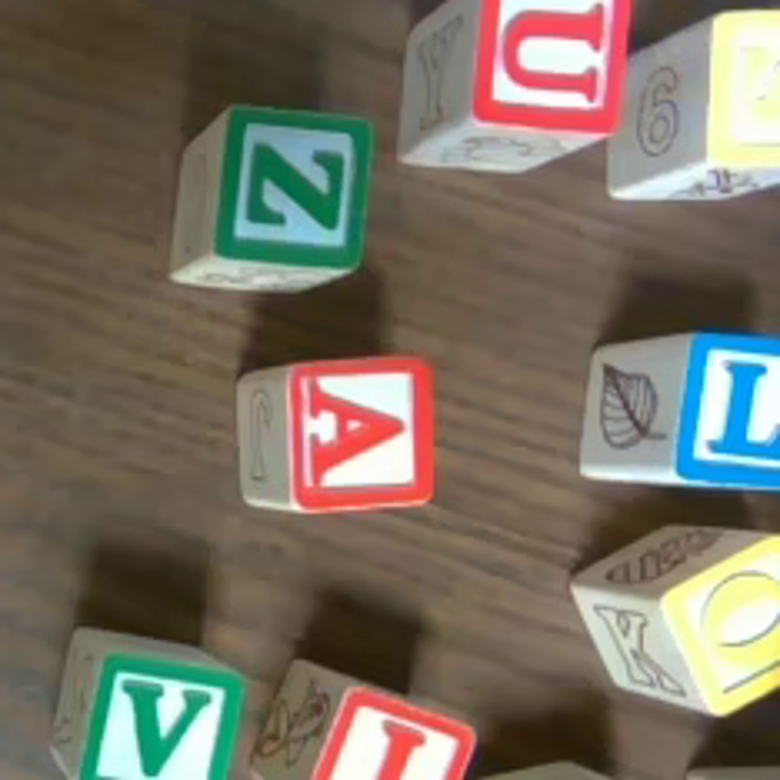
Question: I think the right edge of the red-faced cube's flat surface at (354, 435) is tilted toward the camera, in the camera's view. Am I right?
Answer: No.

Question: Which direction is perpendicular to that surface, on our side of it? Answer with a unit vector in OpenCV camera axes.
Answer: x=0.43, y=-0.04, z=-0.90

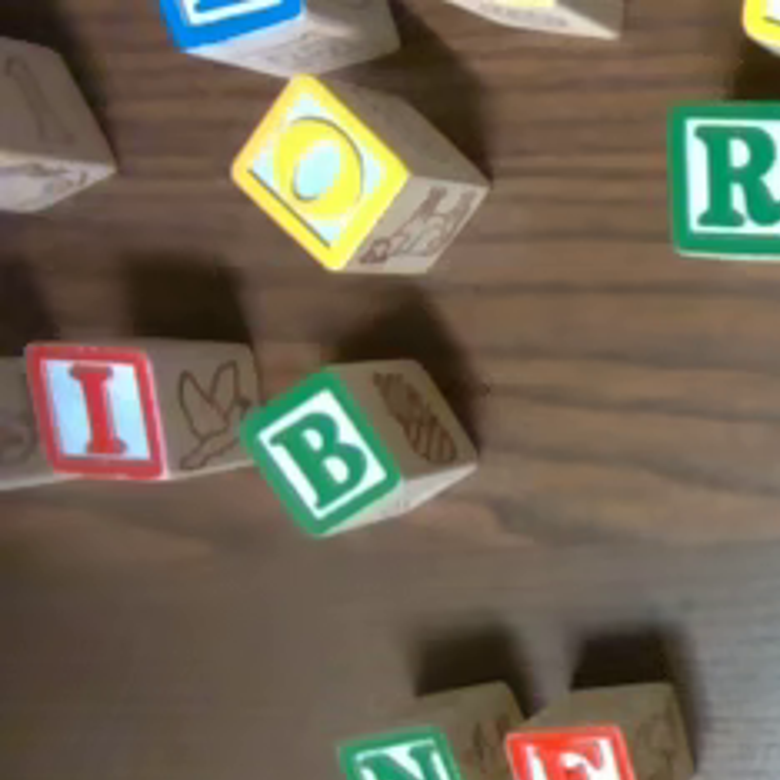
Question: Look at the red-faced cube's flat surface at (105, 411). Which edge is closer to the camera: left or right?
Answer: Right.

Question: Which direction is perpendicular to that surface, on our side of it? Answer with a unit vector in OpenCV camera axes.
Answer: x=-0.59, y=0.11, z=-0.80

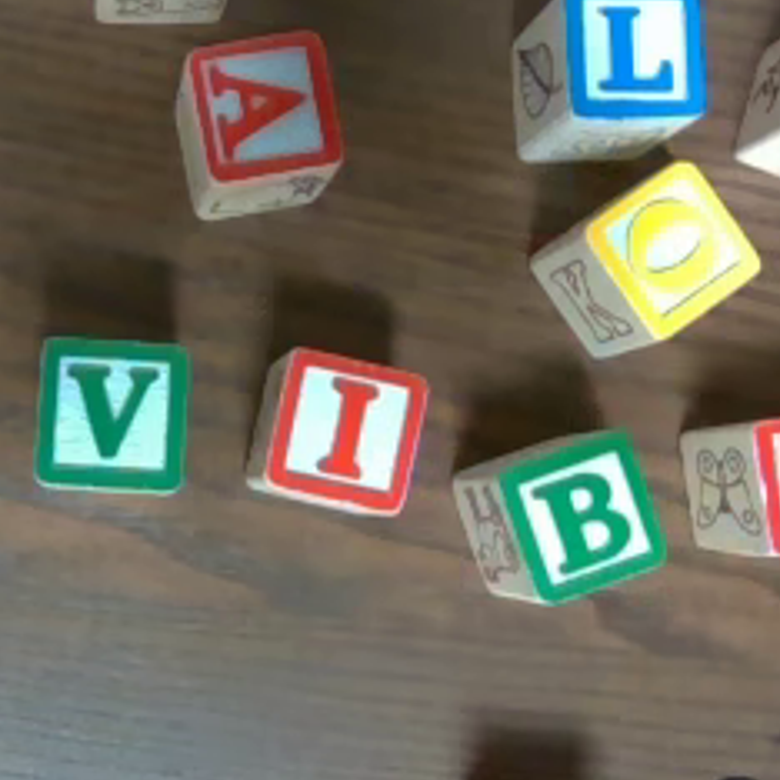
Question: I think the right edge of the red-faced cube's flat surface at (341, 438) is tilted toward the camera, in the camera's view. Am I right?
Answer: No.

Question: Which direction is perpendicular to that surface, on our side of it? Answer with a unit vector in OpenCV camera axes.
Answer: x=0.26, y=-0.10, z=-0.96

